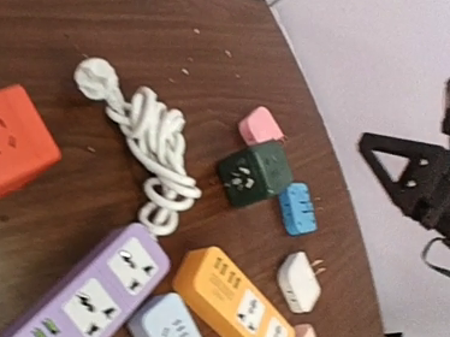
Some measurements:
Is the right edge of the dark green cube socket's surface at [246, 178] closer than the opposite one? yes
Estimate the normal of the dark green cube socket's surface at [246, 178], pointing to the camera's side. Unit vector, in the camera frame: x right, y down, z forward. x=-0.53, y=0.23, z=-0.82
